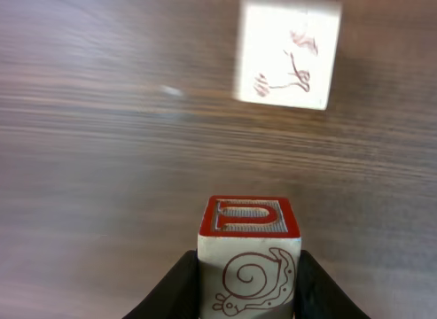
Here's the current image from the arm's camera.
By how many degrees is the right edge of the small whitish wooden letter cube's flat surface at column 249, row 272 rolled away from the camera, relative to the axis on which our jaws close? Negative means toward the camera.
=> 2
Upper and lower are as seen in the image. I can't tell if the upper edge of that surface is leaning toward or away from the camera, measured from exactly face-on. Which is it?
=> Toward the camera
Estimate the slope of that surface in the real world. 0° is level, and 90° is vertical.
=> 6°
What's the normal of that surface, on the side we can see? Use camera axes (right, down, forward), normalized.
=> x=-0.06, y=0.24, z=-0.97
